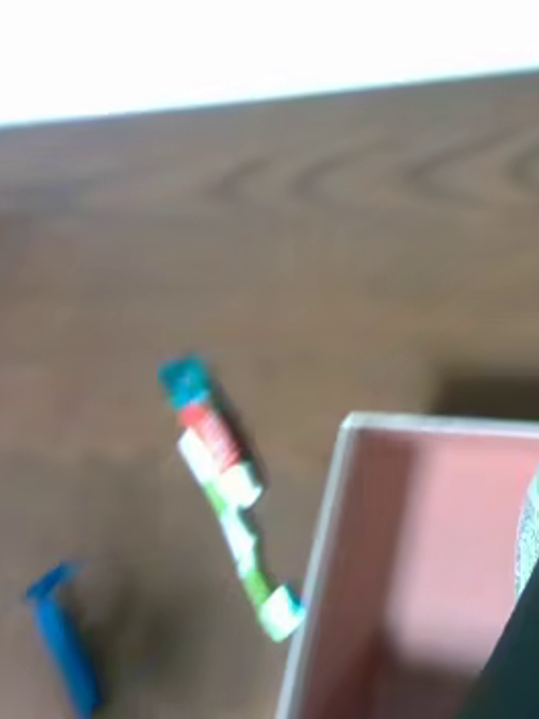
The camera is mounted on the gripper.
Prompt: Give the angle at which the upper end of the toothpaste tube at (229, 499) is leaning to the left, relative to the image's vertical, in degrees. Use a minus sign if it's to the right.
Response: 19

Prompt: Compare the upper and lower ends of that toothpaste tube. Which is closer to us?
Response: Lower

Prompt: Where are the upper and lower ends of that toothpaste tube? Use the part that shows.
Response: (181, 359) and (279, 641)

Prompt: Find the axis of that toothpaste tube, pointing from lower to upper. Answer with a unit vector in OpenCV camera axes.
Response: (-0.29, -0.83, 0.47)

